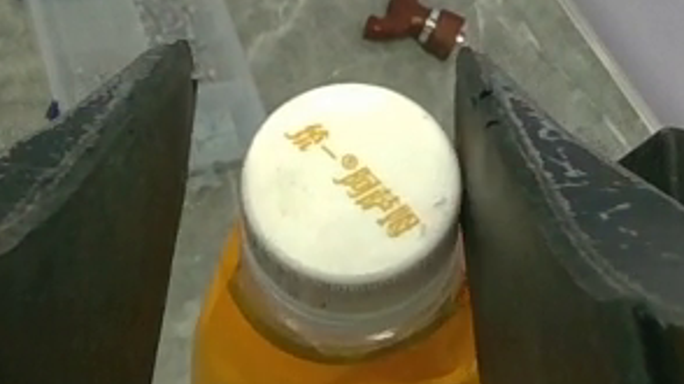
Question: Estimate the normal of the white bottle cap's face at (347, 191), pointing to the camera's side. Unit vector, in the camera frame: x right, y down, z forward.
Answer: (0.01, -0.33, -0.95)

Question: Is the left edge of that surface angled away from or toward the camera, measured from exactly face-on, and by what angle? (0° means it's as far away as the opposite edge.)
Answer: toward the camera by 1°

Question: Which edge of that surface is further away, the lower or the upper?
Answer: the upper edge

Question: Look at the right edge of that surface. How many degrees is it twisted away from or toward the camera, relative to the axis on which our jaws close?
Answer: away from the camera by 2°

